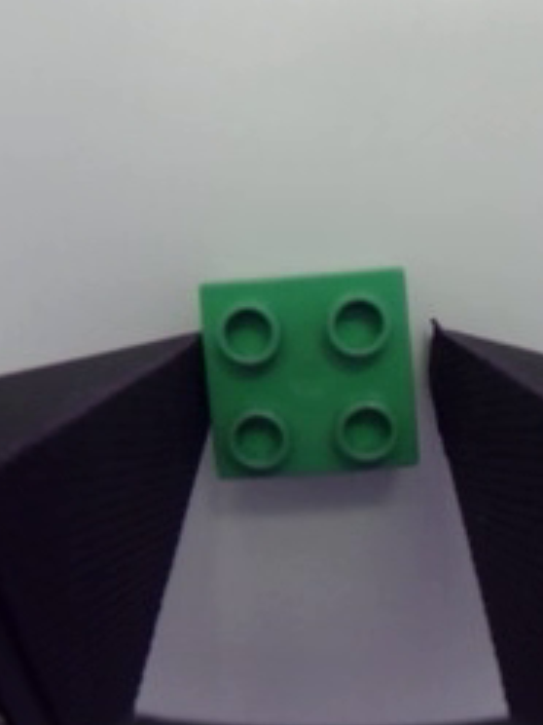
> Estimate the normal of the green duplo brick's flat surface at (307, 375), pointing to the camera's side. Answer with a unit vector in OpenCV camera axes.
(-0.09, 0.10, -0.99)
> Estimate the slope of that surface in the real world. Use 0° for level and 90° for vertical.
3 degrees
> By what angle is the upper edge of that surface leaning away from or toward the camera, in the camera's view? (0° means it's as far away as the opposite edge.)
7 degrees toward the camera
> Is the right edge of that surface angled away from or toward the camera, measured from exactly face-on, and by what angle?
2 degrees toward the camera
